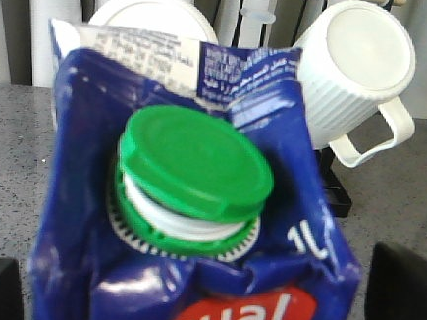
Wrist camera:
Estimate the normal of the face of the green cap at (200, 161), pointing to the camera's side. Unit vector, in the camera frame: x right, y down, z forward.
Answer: x=0.37, y=-0.76, z=-0.54
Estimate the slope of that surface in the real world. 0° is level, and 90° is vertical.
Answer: 13 degrees
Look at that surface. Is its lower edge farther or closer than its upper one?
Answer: closer
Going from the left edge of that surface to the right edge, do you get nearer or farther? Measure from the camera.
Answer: farther
